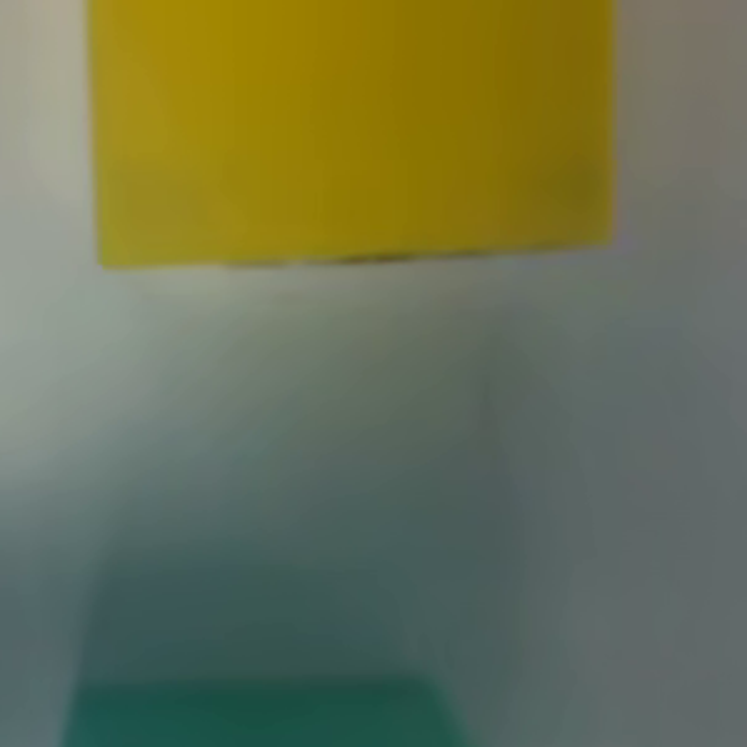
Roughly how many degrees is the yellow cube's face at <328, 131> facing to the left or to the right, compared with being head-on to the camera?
7° to the right

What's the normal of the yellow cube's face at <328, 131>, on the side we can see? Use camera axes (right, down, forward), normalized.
[0.15, 0.11, -0.98]

